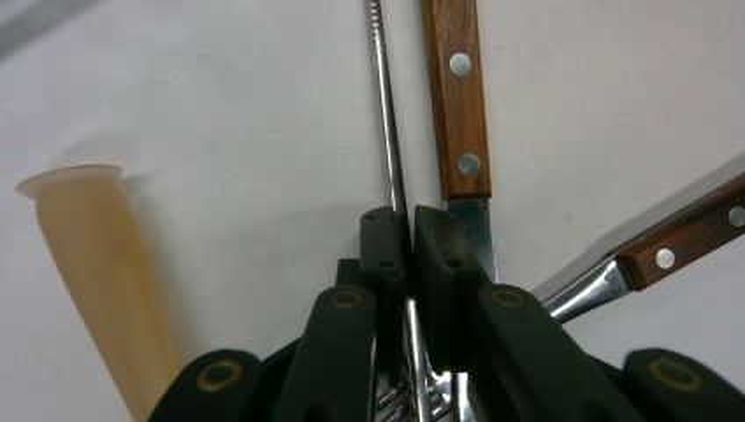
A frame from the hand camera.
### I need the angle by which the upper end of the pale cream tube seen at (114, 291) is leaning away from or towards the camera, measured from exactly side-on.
3° towards the camera

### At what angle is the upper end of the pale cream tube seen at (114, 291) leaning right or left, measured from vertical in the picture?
22° left

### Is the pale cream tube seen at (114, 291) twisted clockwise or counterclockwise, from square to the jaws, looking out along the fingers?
Counterclockwise

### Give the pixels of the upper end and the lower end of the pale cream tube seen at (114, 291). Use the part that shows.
(65, 168) and (163, 410)

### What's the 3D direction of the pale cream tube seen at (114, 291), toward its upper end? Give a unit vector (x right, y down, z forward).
(-0.32, -0.94, -0.08)

